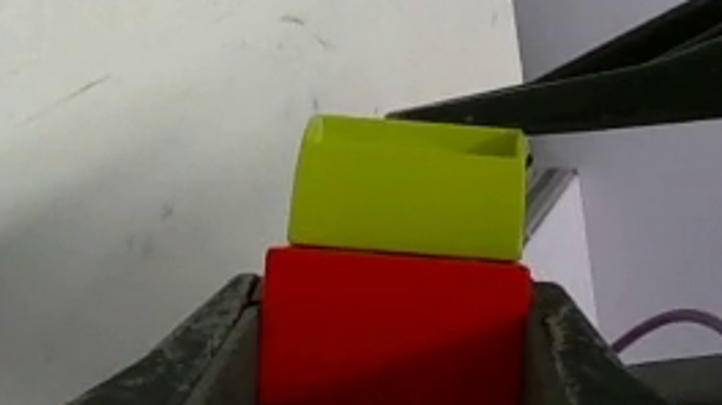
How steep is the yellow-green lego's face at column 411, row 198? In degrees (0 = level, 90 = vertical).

66 degrees

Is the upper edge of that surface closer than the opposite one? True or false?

false

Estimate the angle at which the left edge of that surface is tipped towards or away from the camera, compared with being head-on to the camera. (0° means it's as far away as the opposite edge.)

0 degrees

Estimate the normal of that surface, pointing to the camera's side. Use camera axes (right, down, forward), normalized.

[-0.05, -0.30, -0.95]

